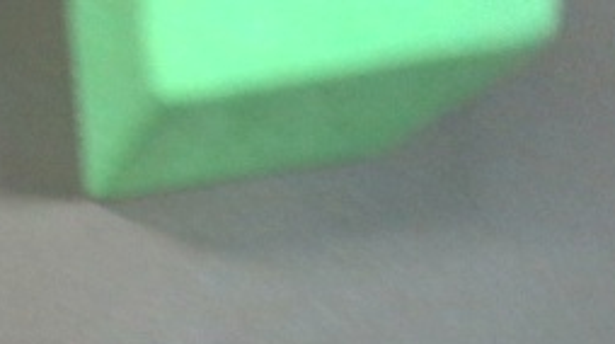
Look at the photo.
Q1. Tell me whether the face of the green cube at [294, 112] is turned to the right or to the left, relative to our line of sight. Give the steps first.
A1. Normal (right, down, forward): x=0.16, y=0.97, z=-0.19
Result: right

